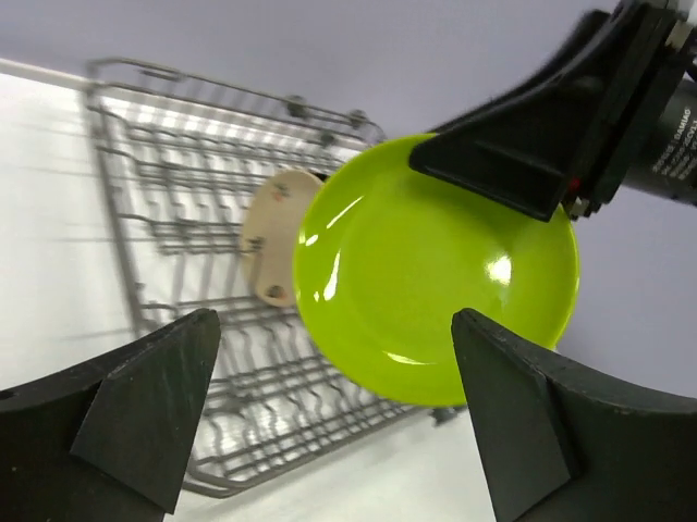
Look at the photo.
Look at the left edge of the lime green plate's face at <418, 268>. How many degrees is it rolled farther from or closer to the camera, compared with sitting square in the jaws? farther by 6°
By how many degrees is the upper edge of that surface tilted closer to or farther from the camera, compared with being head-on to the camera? farther by 14°
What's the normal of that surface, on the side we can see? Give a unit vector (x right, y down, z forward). [-0.11, -0.26, -0.96]
